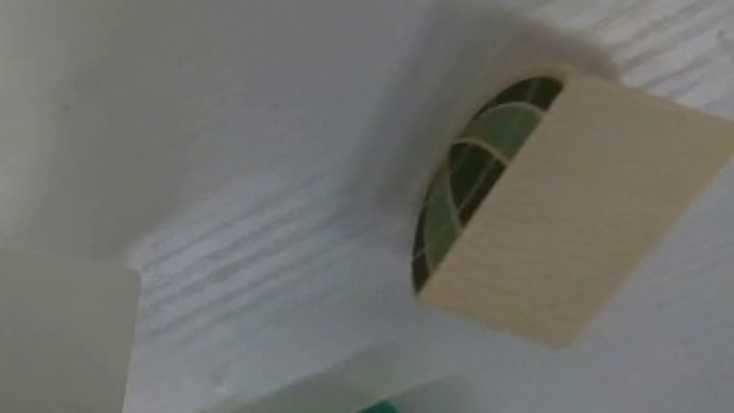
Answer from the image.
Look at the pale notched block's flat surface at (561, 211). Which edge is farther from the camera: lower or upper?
Lower.
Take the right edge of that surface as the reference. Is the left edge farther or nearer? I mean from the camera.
Nearer.
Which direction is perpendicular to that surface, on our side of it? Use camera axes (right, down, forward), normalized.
(0.17, 0.46, -0.87)
